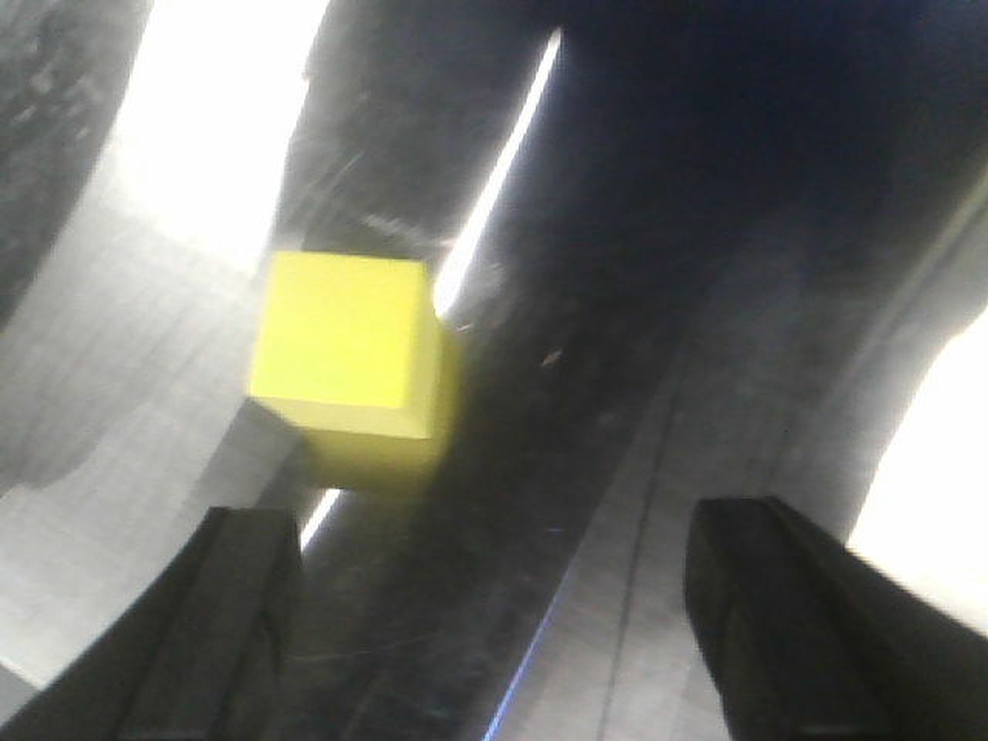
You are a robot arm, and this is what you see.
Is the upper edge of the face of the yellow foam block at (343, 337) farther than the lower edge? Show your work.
Normal (right, down, forward): [-0.03, -0.32, -0.95]
Result: Yes.
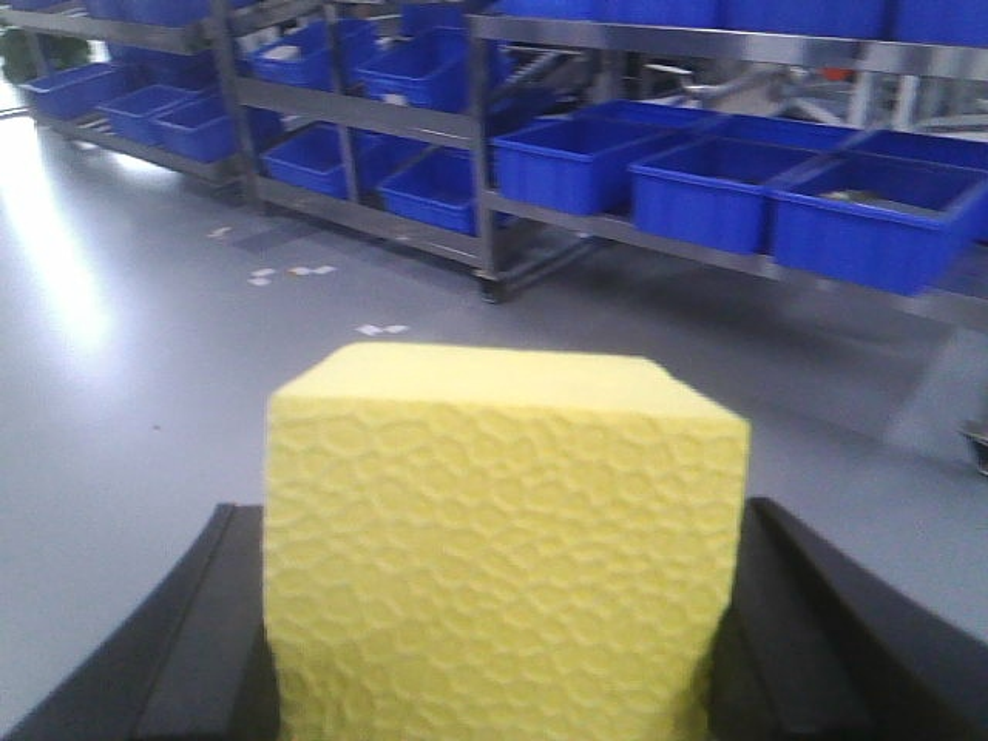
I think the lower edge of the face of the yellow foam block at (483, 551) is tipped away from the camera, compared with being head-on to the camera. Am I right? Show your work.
Normal (right, down, forward): [0.13, 0.16, -0.98]
Result: Yes.
